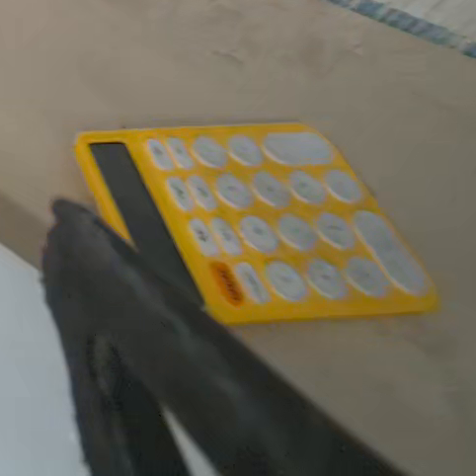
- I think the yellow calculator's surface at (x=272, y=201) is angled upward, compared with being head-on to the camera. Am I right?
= Yes
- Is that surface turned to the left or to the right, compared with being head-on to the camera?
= To the right
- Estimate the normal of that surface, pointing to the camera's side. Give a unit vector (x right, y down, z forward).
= (0.48, -0.44, -0.76)
